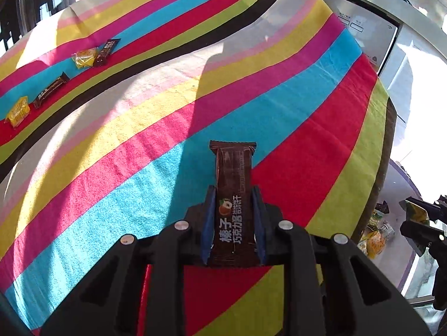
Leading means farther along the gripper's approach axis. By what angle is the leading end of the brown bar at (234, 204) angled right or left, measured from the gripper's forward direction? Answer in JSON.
{"direction": "none", "degrees": 0}
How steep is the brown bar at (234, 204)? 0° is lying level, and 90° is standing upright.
2°
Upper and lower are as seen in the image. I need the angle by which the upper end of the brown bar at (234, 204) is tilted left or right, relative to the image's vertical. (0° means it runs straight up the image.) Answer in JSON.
{"direction": "none", "degrees": 0}
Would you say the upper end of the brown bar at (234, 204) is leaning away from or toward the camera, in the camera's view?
away
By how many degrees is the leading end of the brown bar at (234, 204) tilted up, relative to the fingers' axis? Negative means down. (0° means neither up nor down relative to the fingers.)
36
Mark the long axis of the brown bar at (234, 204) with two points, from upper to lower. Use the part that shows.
(234, 140) and (235, 266)
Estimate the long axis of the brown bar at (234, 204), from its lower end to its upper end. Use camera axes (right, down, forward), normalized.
[0.03, -0.85, 0.53]
